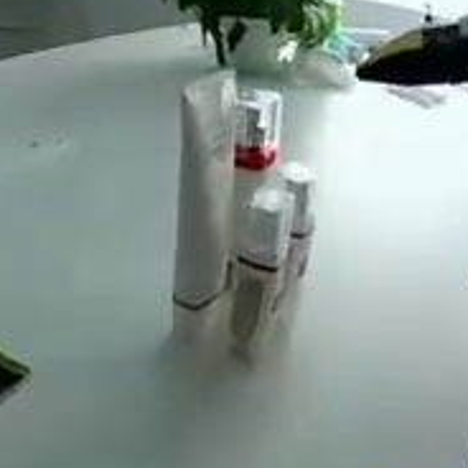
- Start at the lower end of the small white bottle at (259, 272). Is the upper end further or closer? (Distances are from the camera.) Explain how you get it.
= Ends: upper (273, 187); lower (242, 356)
Axis, lower to upper (right, down, forward): [0.12, -0.90, -0.42]
Result: Closer.
